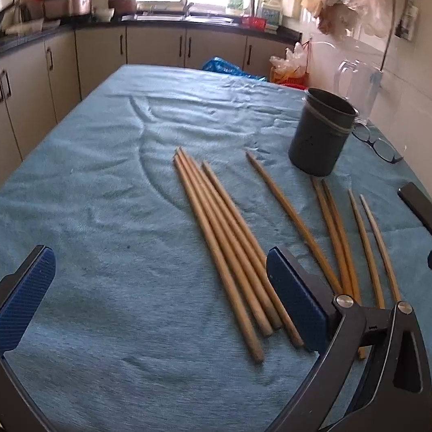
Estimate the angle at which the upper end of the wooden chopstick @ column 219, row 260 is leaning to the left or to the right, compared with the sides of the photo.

22° left.

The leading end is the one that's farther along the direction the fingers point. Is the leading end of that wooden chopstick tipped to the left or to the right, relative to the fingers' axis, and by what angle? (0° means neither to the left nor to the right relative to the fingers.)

12° left.

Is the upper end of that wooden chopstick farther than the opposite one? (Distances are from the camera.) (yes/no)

Yes.

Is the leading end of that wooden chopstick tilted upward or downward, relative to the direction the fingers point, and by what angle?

23° up.

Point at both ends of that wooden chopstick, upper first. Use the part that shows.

column 174, row 156 and column 259, row 362

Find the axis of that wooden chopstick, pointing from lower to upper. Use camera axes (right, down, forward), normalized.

[-0.35, -0.73, 0.59]

